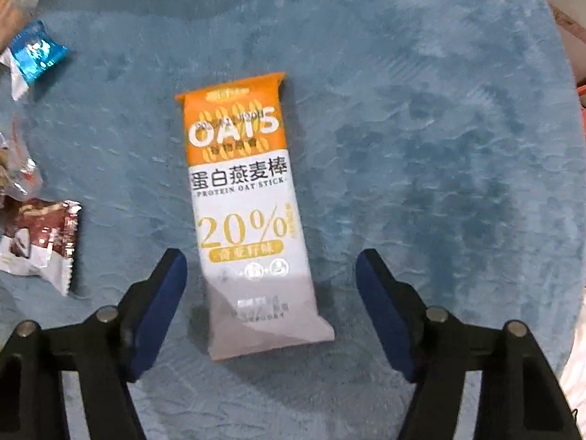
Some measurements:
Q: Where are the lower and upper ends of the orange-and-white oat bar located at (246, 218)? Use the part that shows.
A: (270, 354) and (225, 79)
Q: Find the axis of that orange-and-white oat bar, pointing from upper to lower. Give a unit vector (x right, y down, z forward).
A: [0.18, 0.98, -0.06]
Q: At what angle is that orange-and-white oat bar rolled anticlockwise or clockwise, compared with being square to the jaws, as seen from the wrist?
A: Anticlockwise by 11 degrees
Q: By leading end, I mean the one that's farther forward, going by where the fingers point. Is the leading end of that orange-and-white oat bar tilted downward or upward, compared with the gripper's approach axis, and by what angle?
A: Up by 62 degrees
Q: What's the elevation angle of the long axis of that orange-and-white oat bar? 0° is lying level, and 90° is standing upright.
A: 1 degree
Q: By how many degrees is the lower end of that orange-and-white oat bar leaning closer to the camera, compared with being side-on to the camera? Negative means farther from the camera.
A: 7
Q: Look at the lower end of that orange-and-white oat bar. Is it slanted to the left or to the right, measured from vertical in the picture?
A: Right
